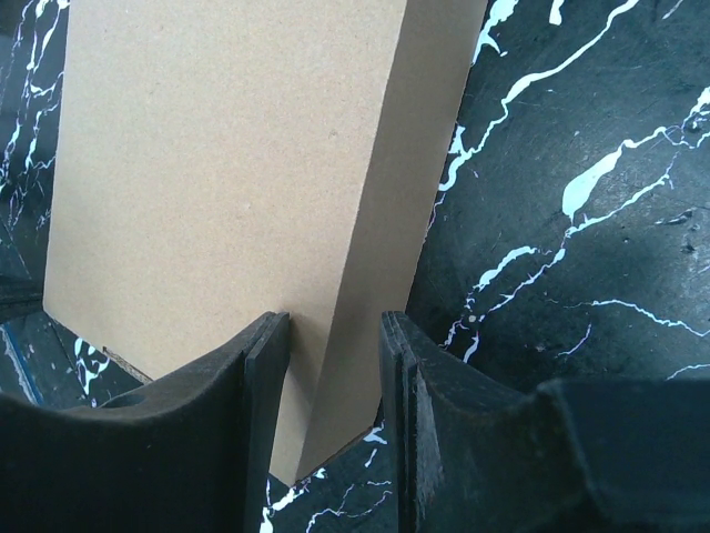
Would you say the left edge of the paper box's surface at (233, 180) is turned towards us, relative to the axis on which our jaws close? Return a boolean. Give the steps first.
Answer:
Normal (right, down, forward): x=-0.50, y=0.05, z=-0.86
Line between the fingertips: x=1.00, y=0.00, z=0.03
Result: false
